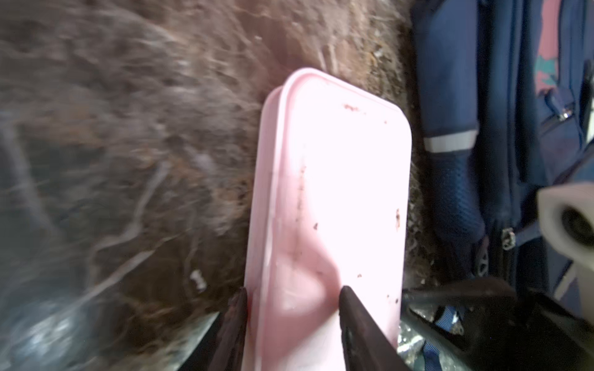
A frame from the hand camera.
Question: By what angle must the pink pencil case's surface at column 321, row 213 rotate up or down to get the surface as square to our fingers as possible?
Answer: Turn it down by 28°

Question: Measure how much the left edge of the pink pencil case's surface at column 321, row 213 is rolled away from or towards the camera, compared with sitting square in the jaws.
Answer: Towards by 26°

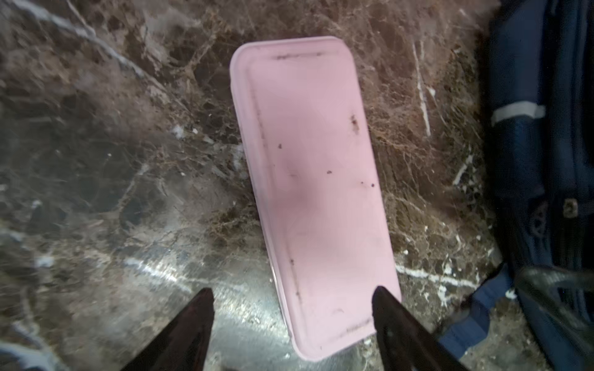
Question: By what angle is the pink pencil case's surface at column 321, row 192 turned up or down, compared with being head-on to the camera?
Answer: Down by 3°

